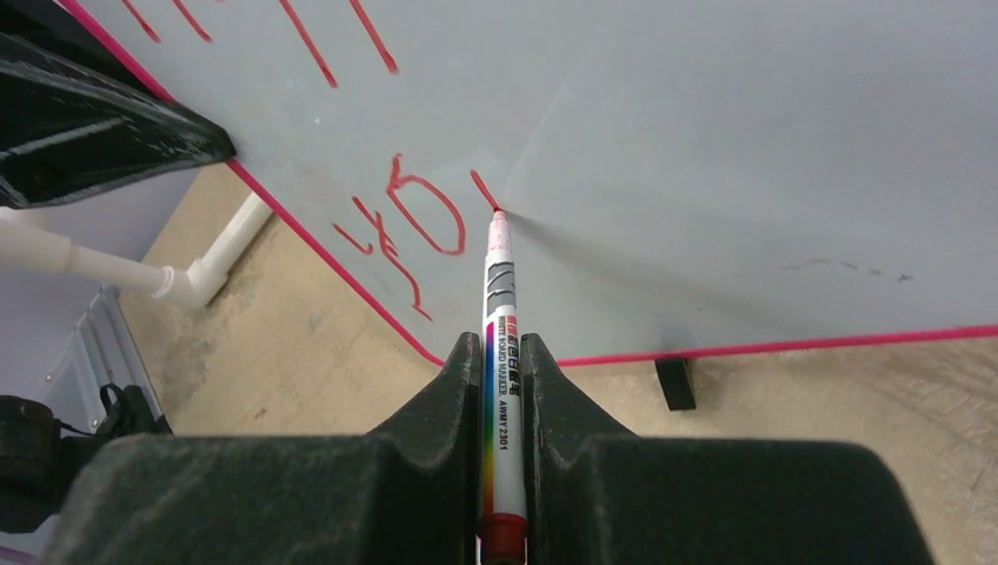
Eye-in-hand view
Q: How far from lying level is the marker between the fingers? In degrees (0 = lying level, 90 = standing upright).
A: 31°
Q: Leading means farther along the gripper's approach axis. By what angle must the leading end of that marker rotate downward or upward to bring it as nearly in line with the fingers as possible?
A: Turn it up by 15°
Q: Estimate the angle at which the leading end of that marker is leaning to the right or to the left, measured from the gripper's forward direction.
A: Left by 1°
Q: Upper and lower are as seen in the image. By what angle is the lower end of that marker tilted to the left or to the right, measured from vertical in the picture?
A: Right by 1°
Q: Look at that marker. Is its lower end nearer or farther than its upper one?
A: Nearer
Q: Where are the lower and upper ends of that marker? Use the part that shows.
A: x=504, y=564 and x=497, y=210
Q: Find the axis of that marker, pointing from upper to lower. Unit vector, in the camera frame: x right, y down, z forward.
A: x=0.01, y=0.52, z=-0.86
